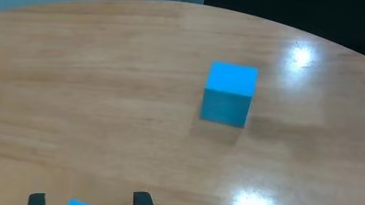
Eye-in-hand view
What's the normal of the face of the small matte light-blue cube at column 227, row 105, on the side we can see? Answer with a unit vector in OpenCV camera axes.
(-0.23, 0.67, -0.70)

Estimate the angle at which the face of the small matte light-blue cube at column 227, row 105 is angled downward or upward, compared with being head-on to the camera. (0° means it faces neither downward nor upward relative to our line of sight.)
Downward by 43 degrees.

